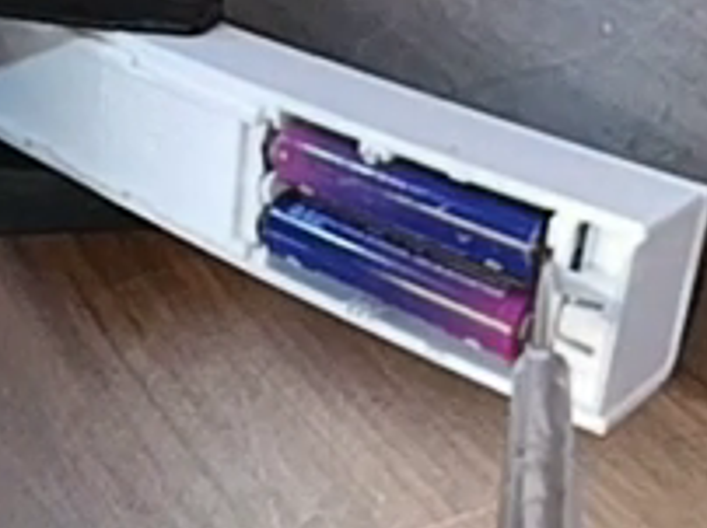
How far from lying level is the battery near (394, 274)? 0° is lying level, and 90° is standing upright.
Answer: 6 degrees
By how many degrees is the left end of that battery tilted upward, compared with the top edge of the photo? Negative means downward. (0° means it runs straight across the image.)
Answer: 23
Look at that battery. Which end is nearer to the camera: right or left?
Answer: The right end
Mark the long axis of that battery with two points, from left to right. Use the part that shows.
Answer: (262, 215) and (528, 330)
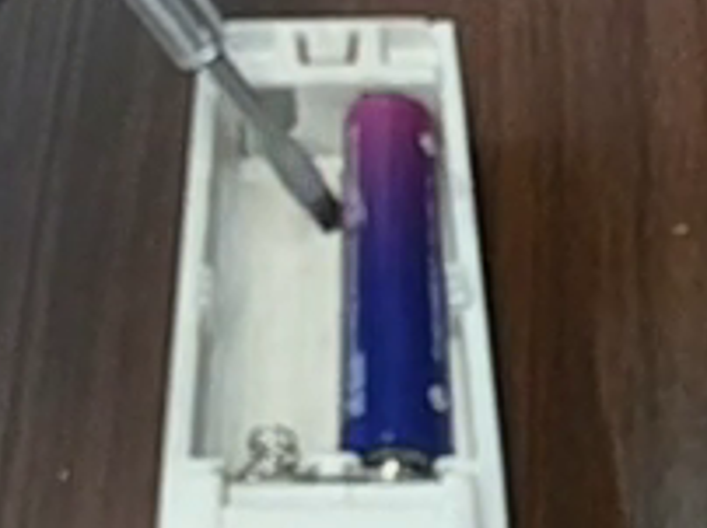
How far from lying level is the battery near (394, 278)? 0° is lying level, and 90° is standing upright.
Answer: 5 degrees
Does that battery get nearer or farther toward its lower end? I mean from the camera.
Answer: Nearer
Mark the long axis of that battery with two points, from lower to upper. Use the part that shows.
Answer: (392, 463) and (394, 92)
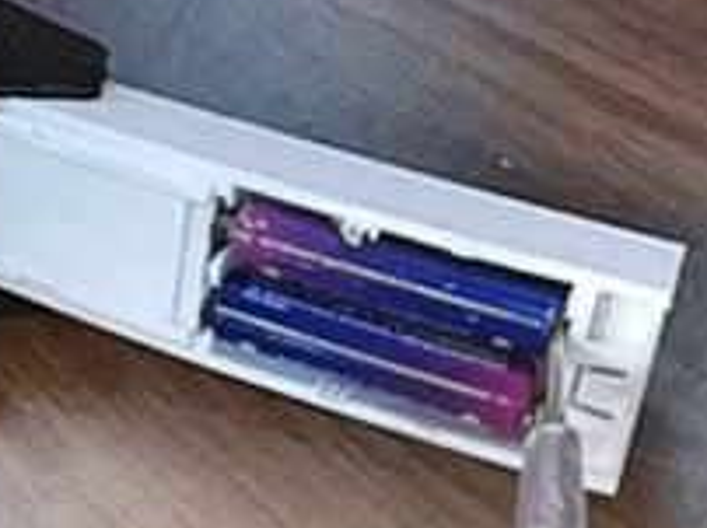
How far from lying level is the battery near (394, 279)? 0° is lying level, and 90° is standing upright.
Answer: 7 degrees
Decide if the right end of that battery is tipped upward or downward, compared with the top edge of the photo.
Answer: Downward
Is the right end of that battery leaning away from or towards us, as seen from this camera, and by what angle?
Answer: 11 degrees towards us
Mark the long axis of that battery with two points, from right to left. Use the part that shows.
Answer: (561, 323) and (229, 231)
